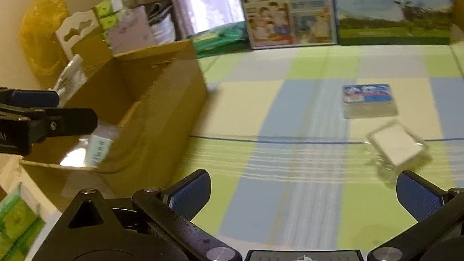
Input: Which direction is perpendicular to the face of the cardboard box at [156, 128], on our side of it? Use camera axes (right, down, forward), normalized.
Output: [0.94, -0.05, -0.33]
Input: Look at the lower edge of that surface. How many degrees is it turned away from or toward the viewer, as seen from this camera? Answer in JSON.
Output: {"direction": "toward", "degrees": 4}
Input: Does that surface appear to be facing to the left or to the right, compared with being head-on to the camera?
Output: right
